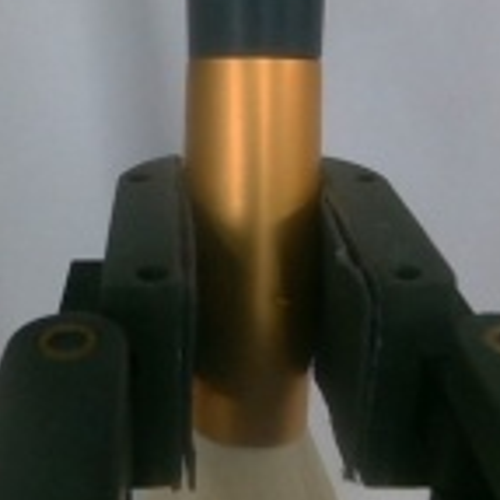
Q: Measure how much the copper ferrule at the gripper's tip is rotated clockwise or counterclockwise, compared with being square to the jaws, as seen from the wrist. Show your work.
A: Ends: upper column 259, row 57; lower column 250, row 444
Axis, lower to upper (right, down, forward): [0.02, -0.95, -0.31]
Fingers: [-0.09, -0.40, 0.91]
Result: 0 degrees
